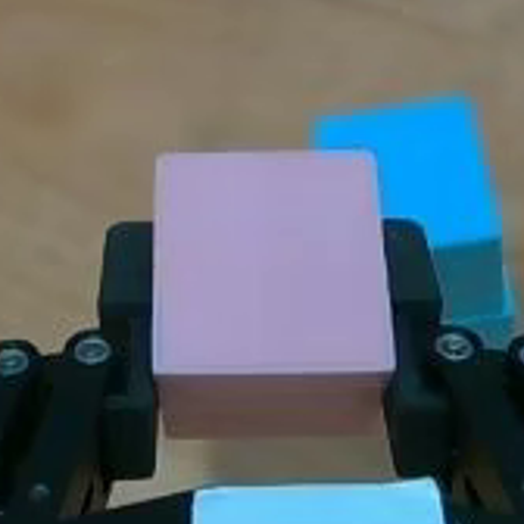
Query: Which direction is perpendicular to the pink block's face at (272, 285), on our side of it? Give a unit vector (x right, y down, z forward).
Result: (0.01, -0.40, -0.92)
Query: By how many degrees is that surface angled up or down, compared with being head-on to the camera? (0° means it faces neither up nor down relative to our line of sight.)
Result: 22° up
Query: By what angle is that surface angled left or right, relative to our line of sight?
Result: 1° right
